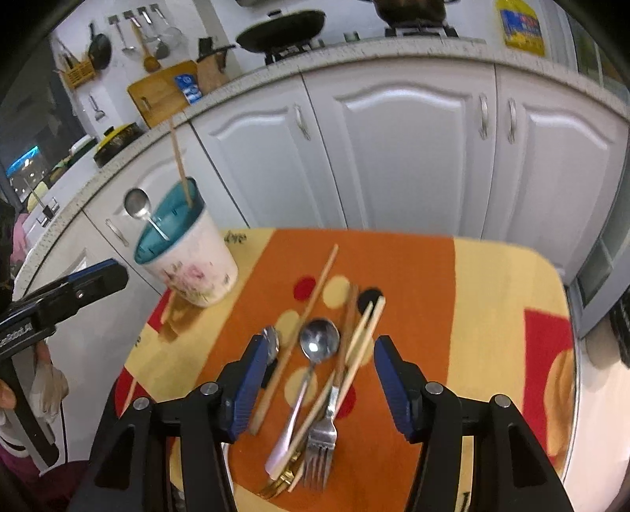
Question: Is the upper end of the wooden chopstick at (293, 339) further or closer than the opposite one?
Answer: Further

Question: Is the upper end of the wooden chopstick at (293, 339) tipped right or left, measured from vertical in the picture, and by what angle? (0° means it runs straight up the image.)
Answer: 25° right

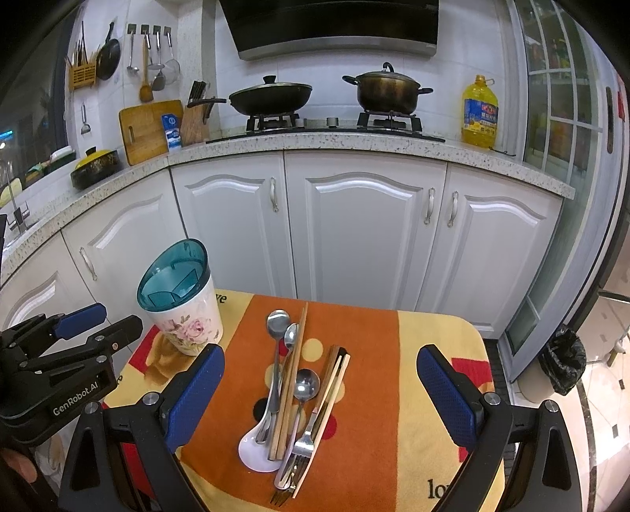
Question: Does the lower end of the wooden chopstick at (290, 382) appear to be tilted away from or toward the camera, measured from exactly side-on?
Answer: Toward

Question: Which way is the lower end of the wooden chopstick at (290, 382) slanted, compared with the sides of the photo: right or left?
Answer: Left

